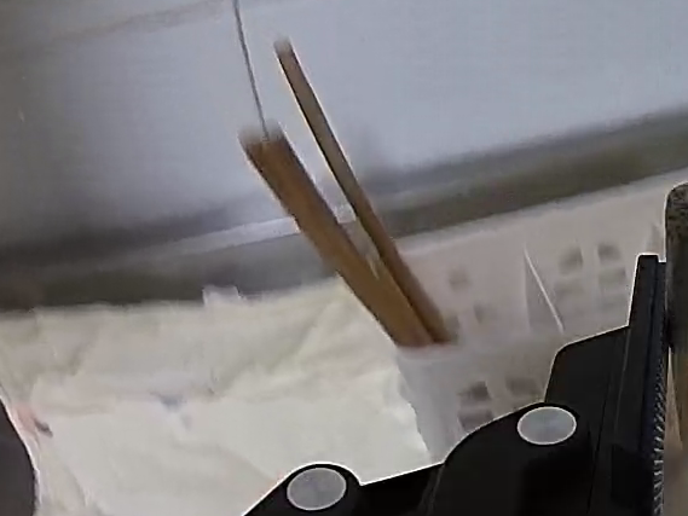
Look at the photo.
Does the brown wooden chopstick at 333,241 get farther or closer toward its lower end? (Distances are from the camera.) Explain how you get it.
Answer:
Ends: lower 423,348; upper 250,129
Axis, upper to lower (right, down, forward): (0.47, 0.57, 0.68)
Result: farther
